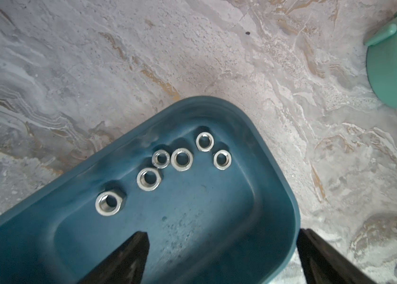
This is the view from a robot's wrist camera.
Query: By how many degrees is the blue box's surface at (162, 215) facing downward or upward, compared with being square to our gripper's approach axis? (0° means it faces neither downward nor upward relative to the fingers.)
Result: Up by 25 degrees
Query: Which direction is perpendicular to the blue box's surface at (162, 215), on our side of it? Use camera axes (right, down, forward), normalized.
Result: [0.03, 0.01, -1.00]
